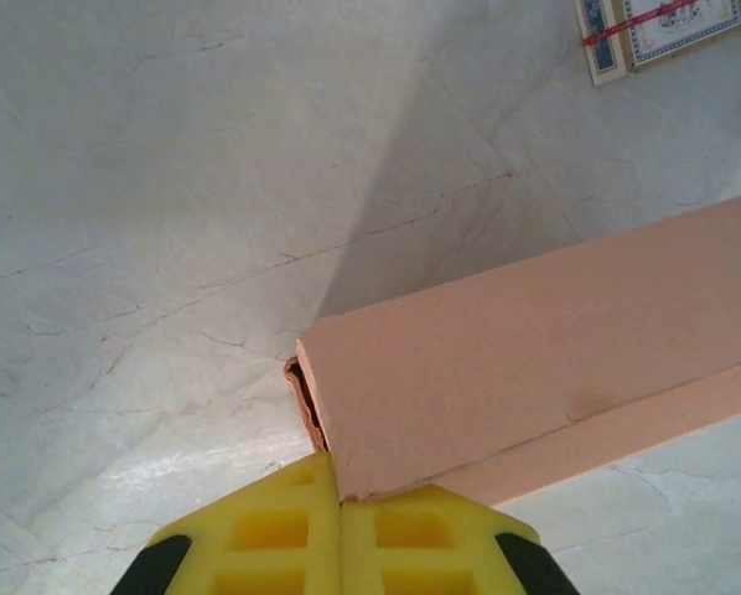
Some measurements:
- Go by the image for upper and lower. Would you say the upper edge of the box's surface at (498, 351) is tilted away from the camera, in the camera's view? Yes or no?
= Yes.
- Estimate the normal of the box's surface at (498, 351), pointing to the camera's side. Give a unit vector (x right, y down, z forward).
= [-0.09, -0.75, -0.65]
